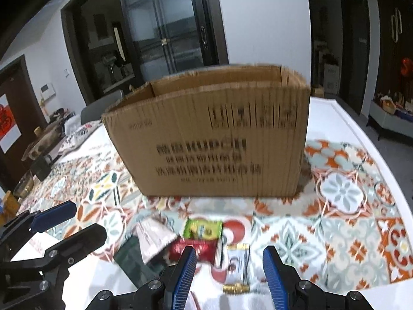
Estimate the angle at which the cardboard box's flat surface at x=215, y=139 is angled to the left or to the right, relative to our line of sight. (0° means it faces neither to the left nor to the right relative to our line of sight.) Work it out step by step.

Normal (right, down, forward): x=-0.19, y=0.61, z=-0.77
Result: Left by 11°.

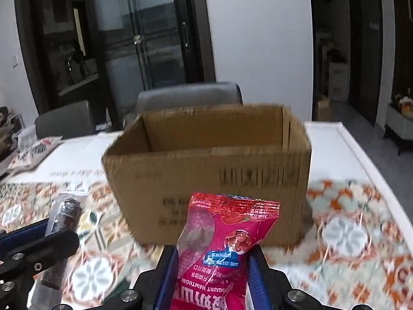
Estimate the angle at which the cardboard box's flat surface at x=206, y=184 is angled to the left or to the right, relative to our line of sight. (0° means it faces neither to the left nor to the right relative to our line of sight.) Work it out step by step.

Normal (right, down, forward): x=-0.13, y=0.51, z=-0.85
Result: Left by 9°.

